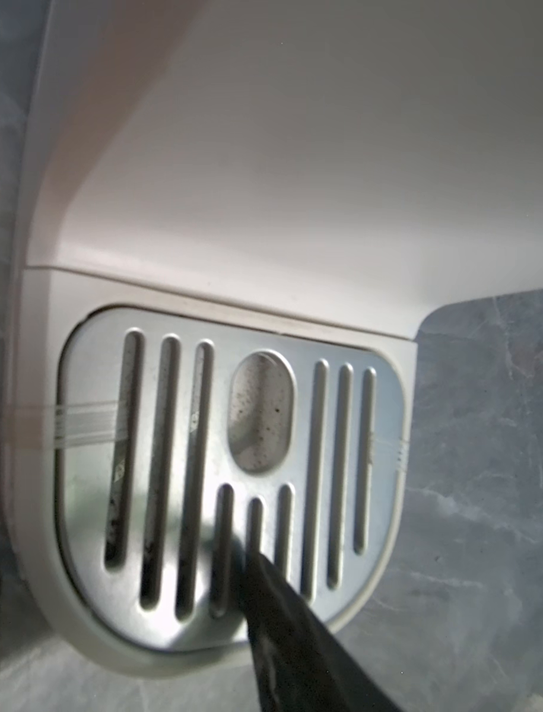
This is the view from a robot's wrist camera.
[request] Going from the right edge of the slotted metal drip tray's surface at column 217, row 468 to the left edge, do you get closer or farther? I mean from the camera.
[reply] Closer.
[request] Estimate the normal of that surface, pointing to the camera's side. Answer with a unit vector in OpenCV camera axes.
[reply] [0.67, -0.02, -0.75]
